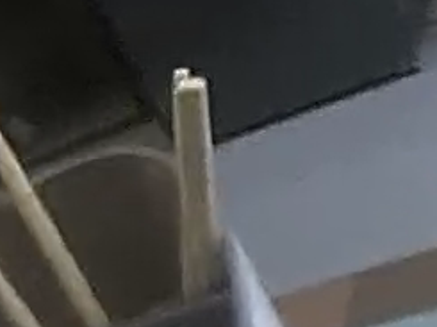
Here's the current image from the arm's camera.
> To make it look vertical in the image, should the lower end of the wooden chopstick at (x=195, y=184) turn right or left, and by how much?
turn it 3° left
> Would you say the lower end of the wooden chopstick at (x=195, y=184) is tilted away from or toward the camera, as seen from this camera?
away
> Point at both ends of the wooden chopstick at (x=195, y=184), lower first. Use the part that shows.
(x=202, y=299) and (x=189, y=69)
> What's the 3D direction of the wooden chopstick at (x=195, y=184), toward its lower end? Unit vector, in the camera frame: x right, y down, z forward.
(0.04, 0.84, 0.54)
